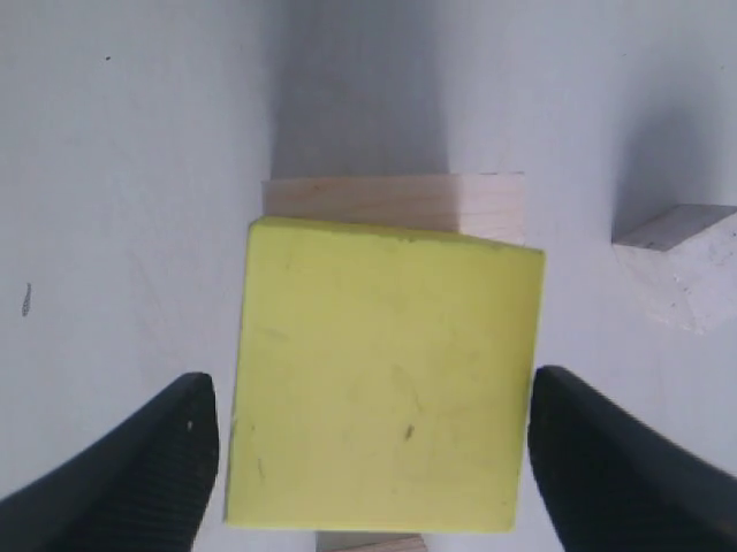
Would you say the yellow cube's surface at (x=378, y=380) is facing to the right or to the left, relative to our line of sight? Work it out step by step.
Normal (right, down, forward): [0.12, 0.12, -0.99]
Result: right
